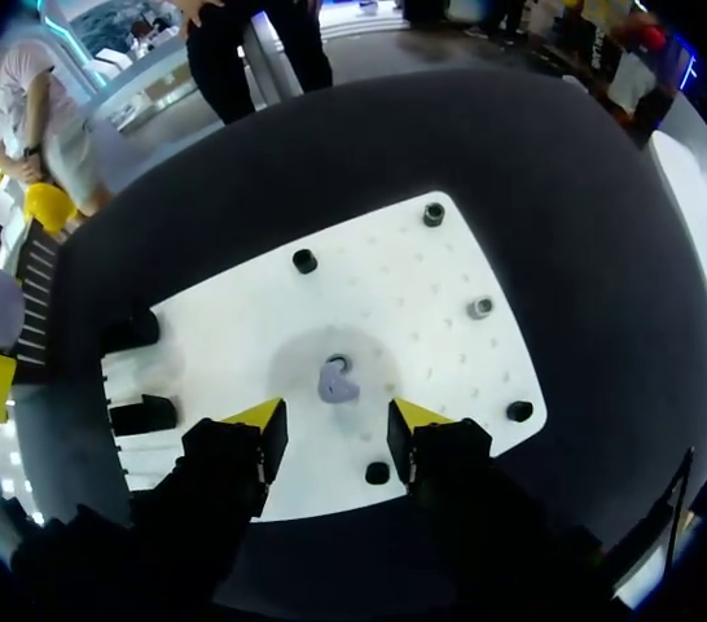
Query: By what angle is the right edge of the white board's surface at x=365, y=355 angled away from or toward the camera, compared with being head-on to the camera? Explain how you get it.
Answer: Normal (right, down, forward): x=-0.12, y=-0.25, z=-0.96
Result: 4 degrees toward.
